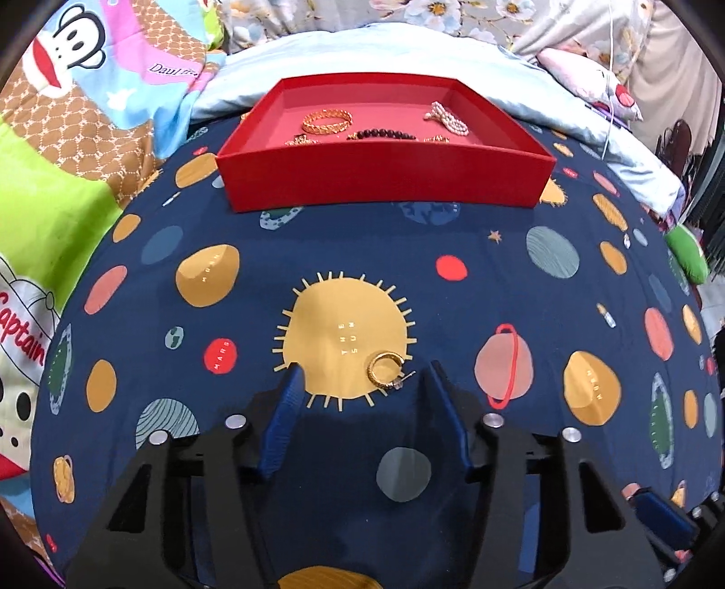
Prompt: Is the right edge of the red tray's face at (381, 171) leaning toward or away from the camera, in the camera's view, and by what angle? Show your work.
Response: Normal (right, down, forward): x=0.06, y=0.85, z=-0.52
Result: 7 deg away

